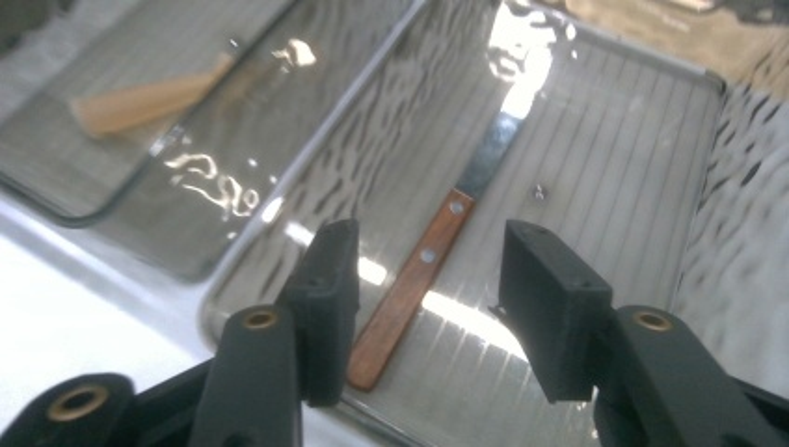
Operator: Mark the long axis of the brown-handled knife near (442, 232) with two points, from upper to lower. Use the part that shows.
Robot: (535, 72) and (352, 385)
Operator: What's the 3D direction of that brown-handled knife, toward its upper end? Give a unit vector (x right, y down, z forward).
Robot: x=0.51, y=-0.78, z=0.37
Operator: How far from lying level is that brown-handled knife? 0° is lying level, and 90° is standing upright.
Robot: 2°
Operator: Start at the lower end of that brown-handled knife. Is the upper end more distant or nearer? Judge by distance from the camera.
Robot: More distant
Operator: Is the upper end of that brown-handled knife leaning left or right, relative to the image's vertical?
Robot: Right
